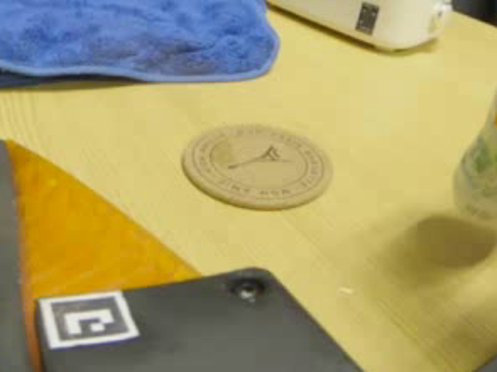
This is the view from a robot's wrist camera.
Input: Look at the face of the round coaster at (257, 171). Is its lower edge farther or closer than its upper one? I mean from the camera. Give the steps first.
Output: Normal (right, down, forward): x=0.24, y=-0.77, z=-0.59
Result: Closer
